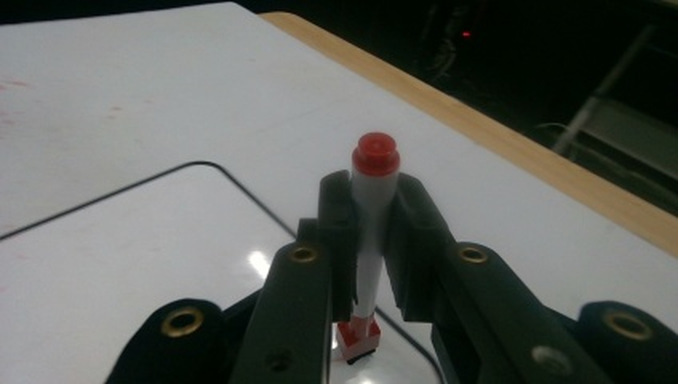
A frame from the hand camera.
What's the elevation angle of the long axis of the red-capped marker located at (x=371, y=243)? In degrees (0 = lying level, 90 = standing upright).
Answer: 78 degrees
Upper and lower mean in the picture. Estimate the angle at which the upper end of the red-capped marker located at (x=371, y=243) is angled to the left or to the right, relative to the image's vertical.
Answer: To the right by 5 degrees
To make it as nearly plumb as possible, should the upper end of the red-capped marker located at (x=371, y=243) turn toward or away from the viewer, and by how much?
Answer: Turn it toward the viewer by 4 degrees
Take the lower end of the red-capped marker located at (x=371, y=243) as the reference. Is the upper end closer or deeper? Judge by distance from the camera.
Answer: Closer
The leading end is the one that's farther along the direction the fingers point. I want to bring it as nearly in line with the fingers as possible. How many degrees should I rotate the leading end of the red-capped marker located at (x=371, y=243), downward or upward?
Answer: Turn it upward by 73 degrees
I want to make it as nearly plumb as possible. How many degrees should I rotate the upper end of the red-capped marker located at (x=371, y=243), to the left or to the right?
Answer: Turn it to the right by 11 degrees
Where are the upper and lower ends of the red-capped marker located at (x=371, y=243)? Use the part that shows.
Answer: (x=380, y=133) and (x=359, y=363)
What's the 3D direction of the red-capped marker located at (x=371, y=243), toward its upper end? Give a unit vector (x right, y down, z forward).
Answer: (0.01, -0.82, -0.57)
